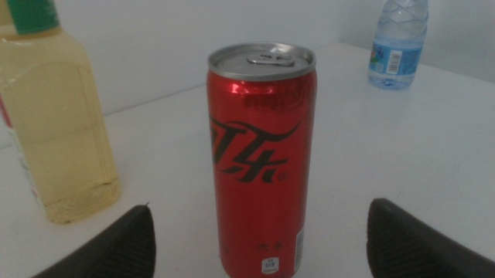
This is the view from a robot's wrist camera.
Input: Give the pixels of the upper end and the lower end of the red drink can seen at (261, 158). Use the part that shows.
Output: (261, 42) and (261, 277)
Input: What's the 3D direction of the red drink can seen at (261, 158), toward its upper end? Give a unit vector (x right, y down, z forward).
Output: (-0.02, -0.87, -0.50)
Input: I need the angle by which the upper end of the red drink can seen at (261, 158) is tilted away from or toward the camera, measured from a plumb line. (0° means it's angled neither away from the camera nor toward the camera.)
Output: 3° away.
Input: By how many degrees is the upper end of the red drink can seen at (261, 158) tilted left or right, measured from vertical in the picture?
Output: 0°.
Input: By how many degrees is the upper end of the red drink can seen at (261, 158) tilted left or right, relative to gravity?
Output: 0°.
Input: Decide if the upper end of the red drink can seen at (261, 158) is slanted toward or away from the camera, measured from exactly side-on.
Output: Toward.
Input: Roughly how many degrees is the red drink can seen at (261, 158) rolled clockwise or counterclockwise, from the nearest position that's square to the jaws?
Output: 1° clockwise.
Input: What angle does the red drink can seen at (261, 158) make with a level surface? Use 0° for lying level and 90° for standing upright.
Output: 87°.
